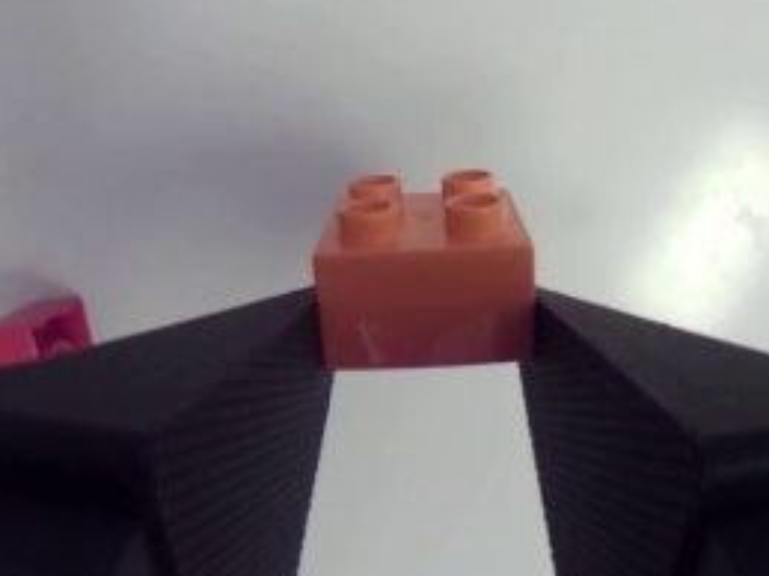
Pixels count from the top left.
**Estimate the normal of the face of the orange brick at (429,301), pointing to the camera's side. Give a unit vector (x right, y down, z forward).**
(-0.04, 0.39, -0.92)

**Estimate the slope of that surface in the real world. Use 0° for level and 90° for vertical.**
8 degrees

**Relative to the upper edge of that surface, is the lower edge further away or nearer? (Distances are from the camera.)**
further away

